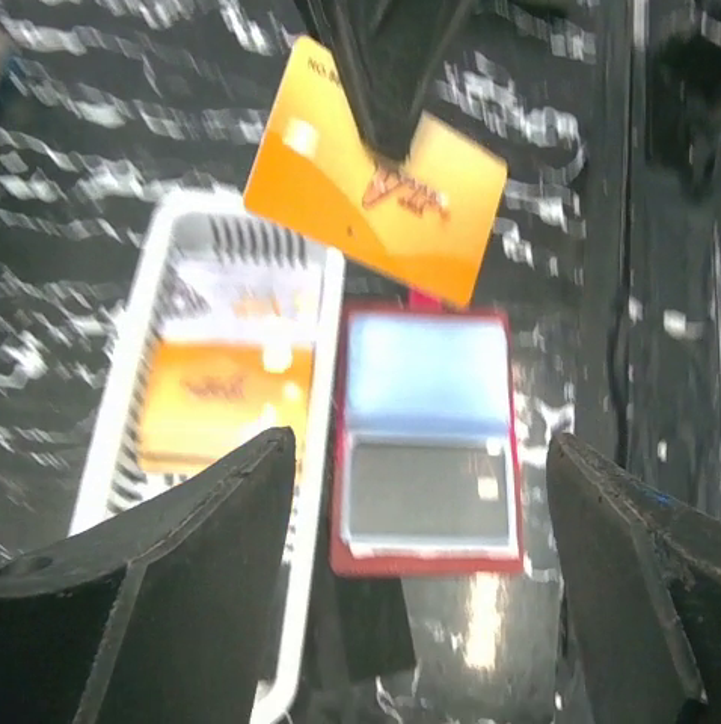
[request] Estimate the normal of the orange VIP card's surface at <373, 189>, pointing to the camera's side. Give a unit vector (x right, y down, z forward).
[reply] (0.42, 0.07, -0.90)
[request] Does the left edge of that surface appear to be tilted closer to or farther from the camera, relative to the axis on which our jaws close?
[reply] Closer
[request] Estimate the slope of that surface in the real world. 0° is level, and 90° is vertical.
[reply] 36°
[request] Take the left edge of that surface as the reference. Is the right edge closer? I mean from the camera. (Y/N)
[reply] N
